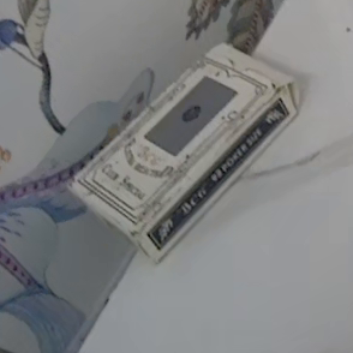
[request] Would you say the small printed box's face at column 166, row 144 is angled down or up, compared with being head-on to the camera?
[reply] up
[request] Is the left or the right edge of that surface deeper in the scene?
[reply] left
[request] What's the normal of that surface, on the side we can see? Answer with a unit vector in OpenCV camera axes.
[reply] (-0.48, -0.62, -0.62)
